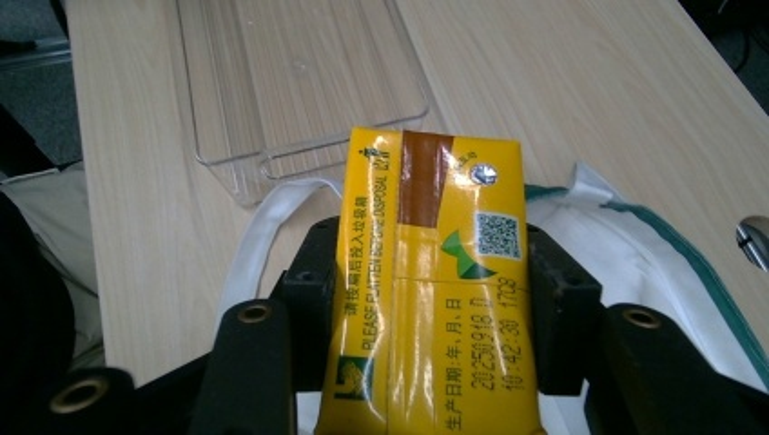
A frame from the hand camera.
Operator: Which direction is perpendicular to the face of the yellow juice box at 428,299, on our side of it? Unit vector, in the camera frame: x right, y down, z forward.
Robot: (0.01, -0.37, -0.93)
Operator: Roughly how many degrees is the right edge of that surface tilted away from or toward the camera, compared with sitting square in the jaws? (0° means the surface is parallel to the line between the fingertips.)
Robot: 0 degrees
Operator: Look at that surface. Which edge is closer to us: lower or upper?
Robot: the lower edge
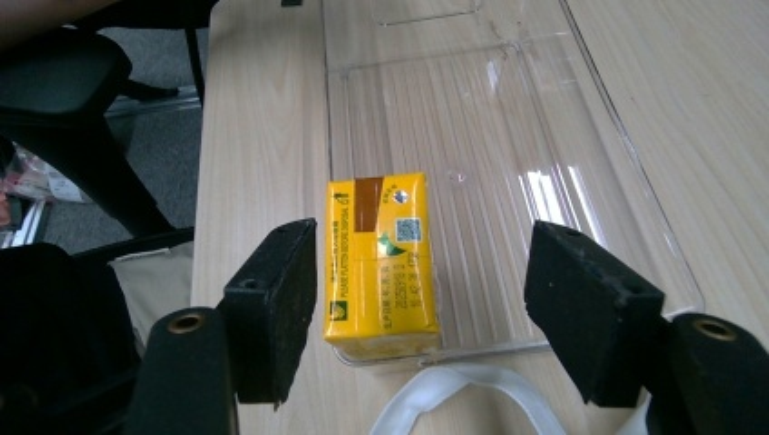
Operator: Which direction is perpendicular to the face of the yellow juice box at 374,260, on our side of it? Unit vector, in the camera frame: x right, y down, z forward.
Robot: (-0.10, -0.42, -0.90)
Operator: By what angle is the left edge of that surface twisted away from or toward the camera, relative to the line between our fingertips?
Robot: away from the camera by 6 degrees
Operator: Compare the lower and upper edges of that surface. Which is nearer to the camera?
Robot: the lower edge
